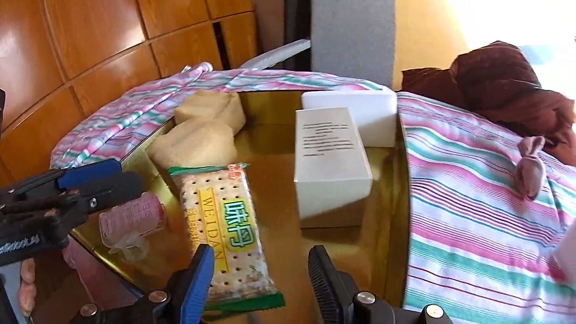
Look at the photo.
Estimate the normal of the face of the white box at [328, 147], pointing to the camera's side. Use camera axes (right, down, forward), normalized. x=-0.13, y=-0.76, z=-0.64
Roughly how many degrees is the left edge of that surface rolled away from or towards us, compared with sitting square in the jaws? away by 12°
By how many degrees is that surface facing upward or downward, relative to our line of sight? up by 53°
